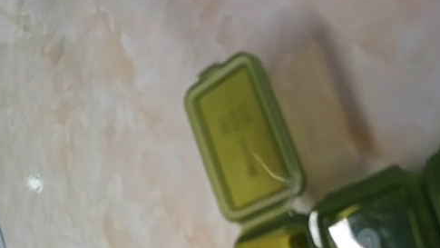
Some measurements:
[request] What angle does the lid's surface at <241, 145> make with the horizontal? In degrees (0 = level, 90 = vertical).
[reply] 6 deg
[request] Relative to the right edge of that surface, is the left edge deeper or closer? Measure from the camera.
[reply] deeper
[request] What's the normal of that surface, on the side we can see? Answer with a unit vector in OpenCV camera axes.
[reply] [-0.65, -0.01, -0.76]
